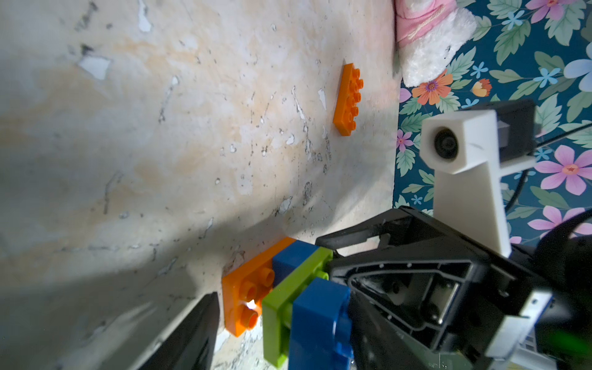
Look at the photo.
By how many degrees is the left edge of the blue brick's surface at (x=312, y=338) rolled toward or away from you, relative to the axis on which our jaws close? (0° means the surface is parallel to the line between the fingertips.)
25 degrees away

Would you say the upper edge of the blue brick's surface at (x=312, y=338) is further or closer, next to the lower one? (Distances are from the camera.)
closer

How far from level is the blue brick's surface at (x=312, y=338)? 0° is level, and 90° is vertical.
79 degrees

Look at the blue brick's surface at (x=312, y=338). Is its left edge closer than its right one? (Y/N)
N

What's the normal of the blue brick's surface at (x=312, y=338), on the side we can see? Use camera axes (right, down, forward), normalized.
x=-0.38, y=0.13, z=-0.92

